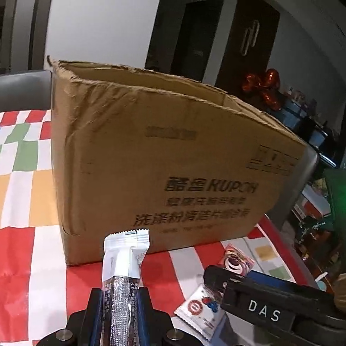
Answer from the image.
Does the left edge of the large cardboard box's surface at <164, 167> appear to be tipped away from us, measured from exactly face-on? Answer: No.
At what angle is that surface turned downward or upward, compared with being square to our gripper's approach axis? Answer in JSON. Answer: {"direction": "down", "degrees": 38}
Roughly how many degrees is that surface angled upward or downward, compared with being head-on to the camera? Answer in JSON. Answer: {"direction": "down", "degrees": 37}
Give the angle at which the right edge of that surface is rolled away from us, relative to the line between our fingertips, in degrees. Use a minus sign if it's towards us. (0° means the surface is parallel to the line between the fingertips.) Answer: 15
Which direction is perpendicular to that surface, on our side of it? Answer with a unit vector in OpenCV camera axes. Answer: x=0.43, y=0.58, z=-0.70
